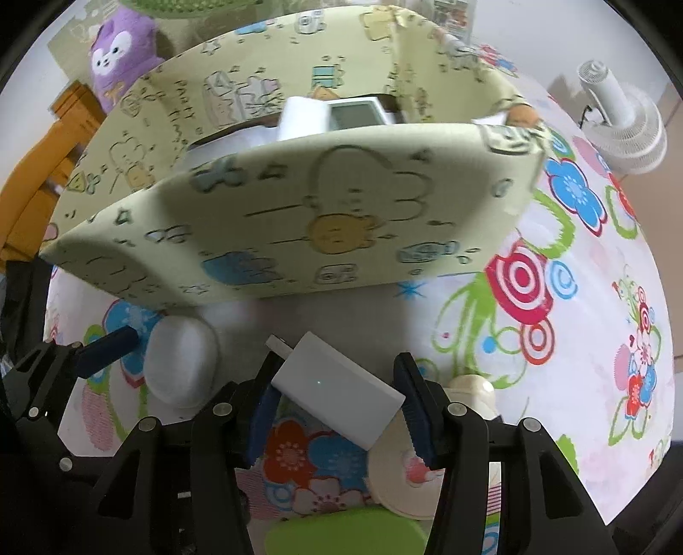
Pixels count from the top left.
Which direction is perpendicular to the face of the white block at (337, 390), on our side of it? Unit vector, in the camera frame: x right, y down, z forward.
x=-0.02, y=-0.34, z=-0.94

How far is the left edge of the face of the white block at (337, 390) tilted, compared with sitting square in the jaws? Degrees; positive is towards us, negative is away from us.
-2

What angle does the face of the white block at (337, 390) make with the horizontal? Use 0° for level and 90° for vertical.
4 deg

